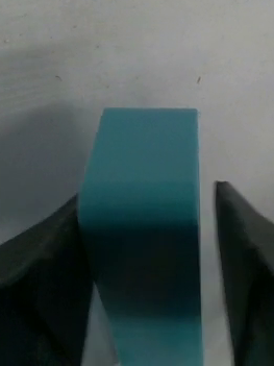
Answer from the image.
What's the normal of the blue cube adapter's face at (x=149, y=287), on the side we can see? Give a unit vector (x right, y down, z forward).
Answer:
[-0.08, 0.68, -0.73]
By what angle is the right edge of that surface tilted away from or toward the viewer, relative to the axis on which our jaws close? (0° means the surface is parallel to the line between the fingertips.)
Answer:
0°.
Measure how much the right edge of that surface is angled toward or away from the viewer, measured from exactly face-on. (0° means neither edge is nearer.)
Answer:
5° toward.
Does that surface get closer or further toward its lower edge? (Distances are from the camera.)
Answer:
Further.
